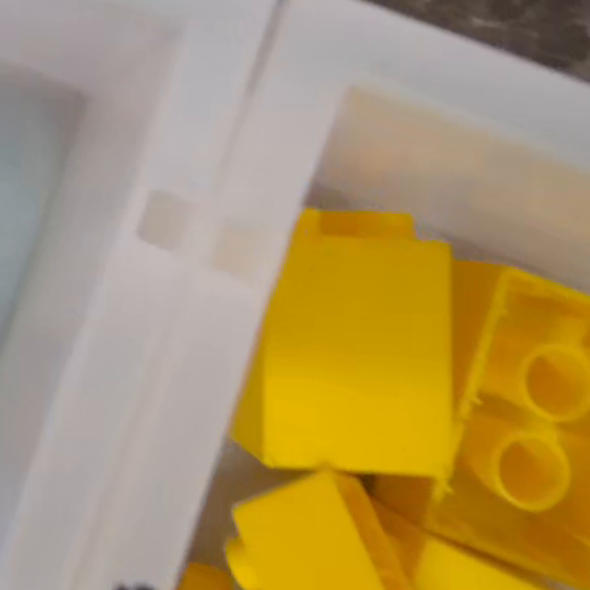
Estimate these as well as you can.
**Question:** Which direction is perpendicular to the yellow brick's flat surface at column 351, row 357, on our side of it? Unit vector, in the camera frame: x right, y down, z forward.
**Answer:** x=0.35, y=0.07, z=-0.93

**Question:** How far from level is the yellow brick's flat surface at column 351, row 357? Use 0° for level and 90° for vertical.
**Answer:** 0 deg

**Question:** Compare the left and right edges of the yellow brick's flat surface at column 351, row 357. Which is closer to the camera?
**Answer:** left

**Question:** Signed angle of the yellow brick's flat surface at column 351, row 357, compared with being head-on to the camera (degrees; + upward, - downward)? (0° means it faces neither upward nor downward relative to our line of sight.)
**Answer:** -8

